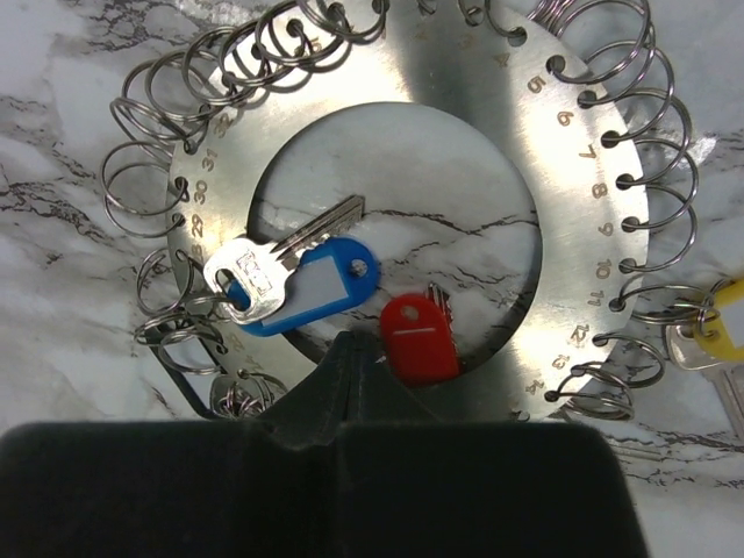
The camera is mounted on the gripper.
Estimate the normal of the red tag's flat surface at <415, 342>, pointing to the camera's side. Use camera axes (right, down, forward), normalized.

x=-0.25, y=0.27, z=-0.93

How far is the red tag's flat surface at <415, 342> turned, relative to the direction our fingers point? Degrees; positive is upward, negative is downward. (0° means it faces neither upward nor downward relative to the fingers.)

34

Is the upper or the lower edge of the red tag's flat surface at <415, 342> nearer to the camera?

upper

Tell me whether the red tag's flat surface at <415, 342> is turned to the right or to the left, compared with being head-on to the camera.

left

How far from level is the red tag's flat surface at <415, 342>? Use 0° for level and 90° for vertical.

8°

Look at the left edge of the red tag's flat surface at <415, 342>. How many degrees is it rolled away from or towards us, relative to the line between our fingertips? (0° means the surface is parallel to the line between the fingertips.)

away by 14°

